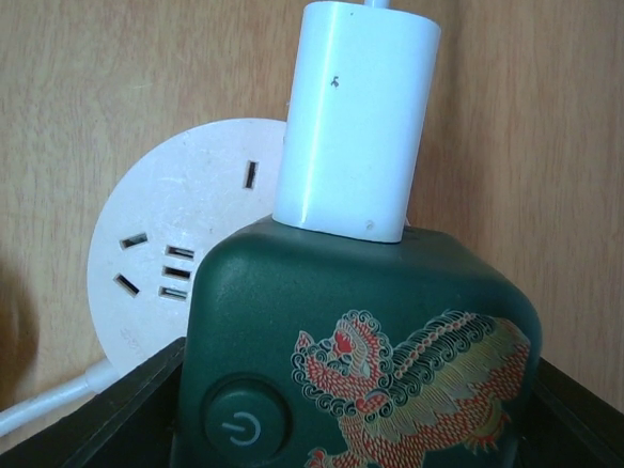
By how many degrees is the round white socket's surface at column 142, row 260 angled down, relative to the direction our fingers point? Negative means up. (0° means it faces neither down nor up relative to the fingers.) -25
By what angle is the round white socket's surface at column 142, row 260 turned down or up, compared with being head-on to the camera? 7° down.
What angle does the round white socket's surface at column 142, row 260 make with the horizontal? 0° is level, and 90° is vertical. 2°.
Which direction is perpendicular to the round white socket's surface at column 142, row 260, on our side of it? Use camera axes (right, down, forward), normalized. (-0.03, 0.07, -1.00)
